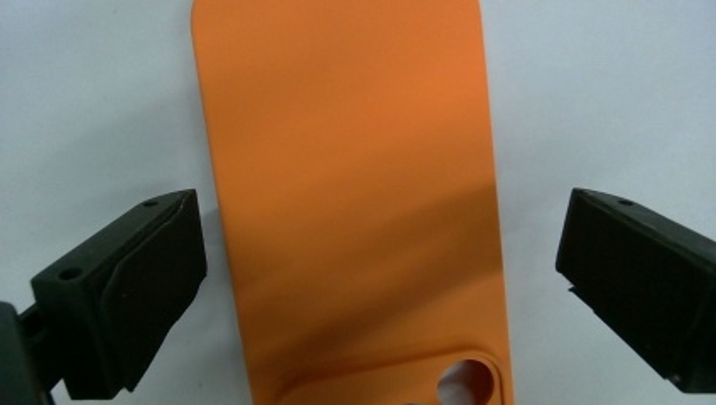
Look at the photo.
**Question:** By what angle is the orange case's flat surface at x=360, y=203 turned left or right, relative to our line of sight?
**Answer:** right by 8 deg

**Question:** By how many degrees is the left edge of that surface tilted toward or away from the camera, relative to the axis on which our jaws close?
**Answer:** toward the camera by 7 deg

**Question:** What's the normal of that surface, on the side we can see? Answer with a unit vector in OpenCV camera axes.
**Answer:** (0.13, 0.10, -0.99)

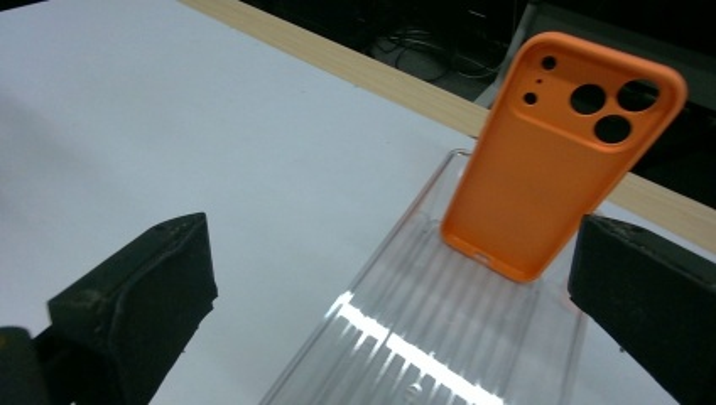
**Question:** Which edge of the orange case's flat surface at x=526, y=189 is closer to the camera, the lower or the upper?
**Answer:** the upper edge

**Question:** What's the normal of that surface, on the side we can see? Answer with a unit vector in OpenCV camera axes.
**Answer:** (-0.51, 0.54, -0.67)

